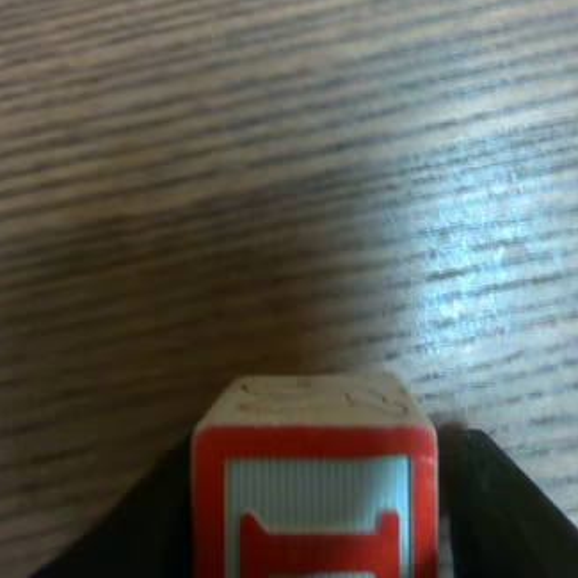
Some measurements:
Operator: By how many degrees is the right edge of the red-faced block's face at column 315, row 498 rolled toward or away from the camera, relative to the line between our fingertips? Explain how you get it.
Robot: Normal (right, down, forward): (-0.05, 0.03, -1.00)
Line between the fingertips: (1.00, 0.01, -0.07)
Result: away from the camera by 1°
